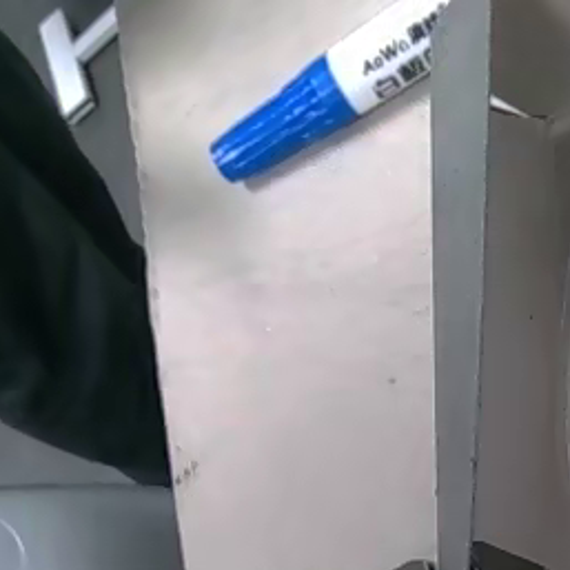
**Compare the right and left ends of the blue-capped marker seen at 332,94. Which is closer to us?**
right

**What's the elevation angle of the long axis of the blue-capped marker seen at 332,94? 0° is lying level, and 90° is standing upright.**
0 degrees

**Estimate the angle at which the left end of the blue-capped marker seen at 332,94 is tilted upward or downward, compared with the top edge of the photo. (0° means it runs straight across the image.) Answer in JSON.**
{"direction": "down", "degrees": 32}

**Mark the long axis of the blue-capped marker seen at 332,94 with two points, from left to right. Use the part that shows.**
216,165 and 455,19

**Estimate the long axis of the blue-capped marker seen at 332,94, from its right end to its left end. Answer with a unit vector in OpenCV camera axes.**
[-0.80, 0.41, 0.43]

